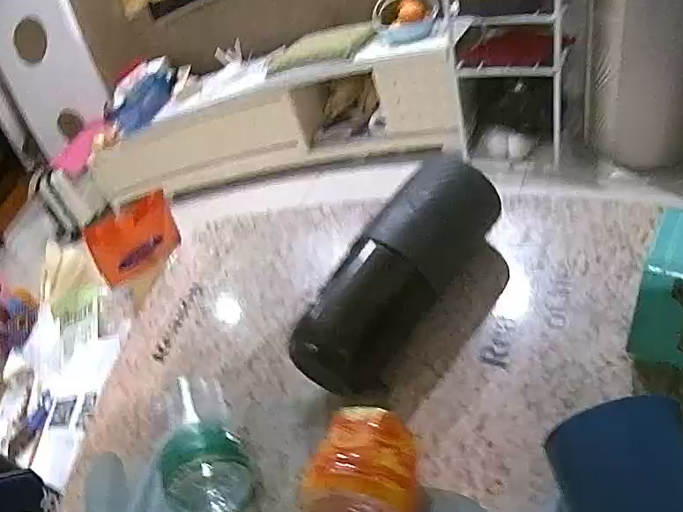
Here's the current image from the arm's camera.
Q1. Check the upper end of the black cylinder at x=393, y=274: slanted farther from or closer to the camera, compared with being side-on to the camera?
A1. farther

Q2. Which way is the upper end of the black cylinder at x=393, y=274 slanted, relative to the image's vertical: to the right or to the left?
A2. right

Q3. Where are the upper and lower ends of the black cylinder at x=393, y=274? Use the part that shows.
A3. x=479, y=171 and x=316, y=383

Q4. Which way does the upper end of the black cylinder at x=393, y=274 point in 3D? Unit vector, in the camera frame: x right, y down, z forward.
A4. x=0.58, y=-0.73, z=0.36

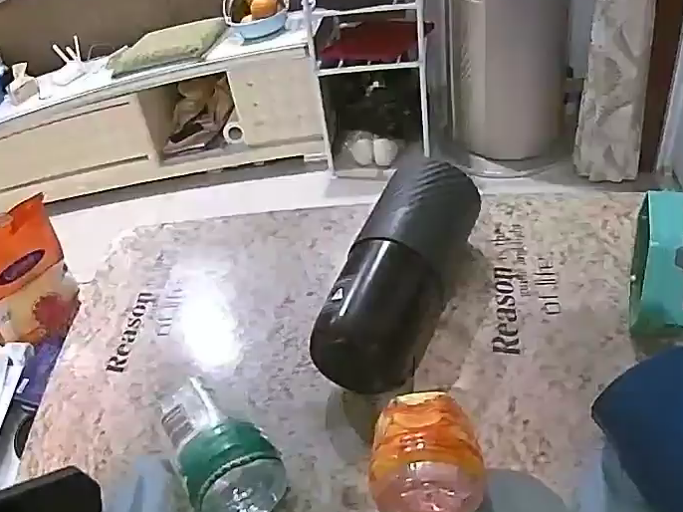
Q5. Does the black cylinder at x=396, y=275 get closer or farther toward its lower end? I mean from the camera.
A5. closer

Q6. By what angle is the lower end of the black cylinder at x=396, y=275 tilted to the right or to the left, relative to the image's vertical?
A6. left by 23°

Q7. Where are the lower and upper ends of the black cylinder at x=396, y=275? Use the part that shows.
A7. x=350, y=391 and x=446, y=162

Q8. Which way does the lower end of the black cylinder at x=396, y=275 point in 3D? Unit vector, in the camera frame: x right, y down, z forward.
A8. x=-0.37, y=0.78, z=-0.50

